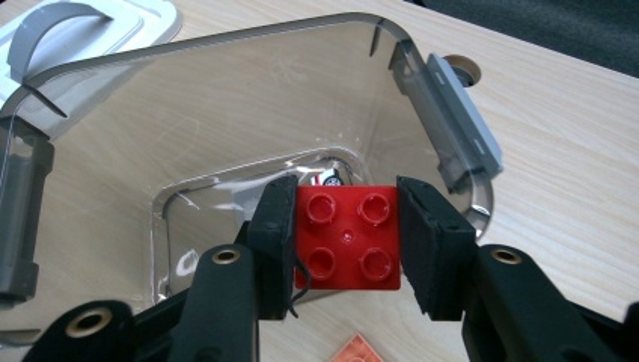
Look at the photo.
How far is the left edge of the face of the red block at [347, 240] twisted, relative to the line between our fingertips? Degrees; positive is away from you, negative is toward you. 1
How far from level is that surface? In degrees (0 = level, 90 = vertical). 21 degrees
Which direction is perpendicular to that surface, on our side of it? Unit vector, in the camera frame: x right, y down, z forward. [-0.01, -0.10, -0.99]
